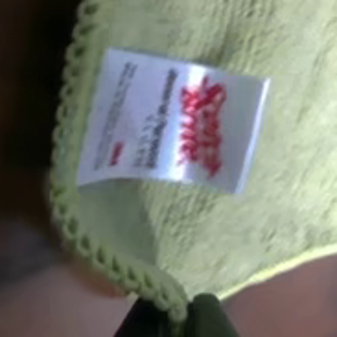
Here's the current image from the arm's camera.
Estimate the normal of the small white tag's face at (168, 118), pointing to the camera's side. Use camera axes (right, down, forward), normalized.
x=0.73, y=0.30, z=-0.62
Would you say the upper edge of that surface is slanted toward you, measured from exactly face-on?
Yes
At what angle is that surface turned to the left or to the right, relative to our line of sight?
49° right
